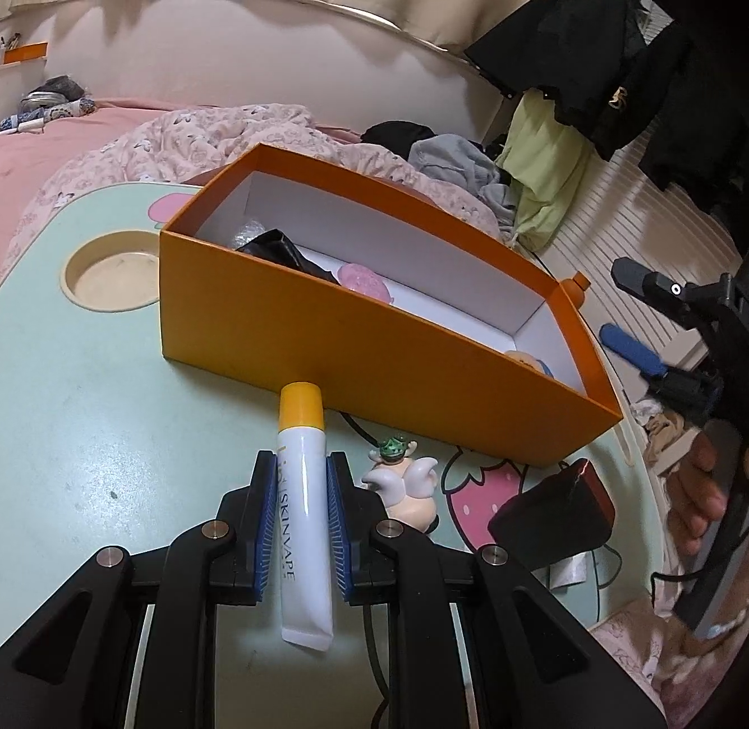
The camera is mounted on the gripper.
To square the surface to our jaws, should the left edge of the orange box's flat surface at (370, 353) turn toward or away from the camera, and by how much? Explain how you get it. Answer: Normal (right, down, forward): x=0.00, y=0.71, z=-0.71
Line between the fingertips: x=0.97, y=0.01, z=0.23
Result: turn it toward the camera by 9 deg
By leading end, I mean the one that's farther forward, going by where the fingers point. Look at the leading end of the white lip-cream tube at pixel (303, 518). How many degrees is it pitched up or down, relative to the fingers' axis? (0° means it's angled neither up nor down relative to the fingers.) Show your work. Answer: Ends: upper (299, 382); lower (307, 652)
Axis, lower to upper (right, down, forward): x=-0.13, y=-0.86, z=0.49
Fingers: x=-0.22, y=-0.23, z=0.95
Result: up by 46 deg
